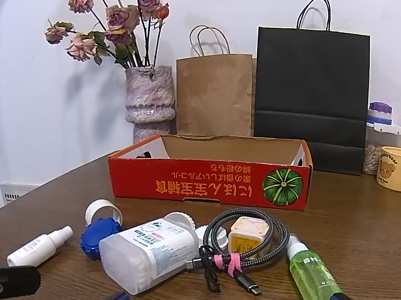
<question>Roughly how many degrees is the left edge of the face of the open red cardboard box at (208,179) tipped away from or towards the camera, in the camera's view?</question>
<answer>15 degrees away</answer>
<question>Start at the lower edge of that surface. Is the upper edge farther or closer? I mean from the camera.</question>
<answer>Closer</answer>
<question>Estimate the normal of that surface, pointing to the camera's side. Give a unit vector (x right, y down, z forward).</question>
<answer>x=-0.27, y=0.27, z=-0.93</answer>
